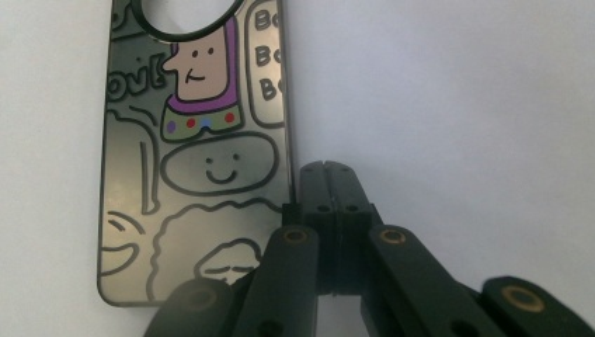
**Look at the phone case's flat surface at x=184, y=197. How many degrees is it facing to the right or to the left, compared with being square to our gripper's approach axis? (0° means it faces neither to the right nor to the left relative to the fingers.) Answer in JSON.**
{"direction": "left", "degrees": 13}

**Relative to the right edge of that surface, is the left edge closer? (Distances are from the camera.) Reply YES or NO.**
NO

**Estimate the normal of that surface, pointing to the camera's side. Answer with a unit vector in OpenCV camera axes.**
[-0.19, -0.13, -0.97]

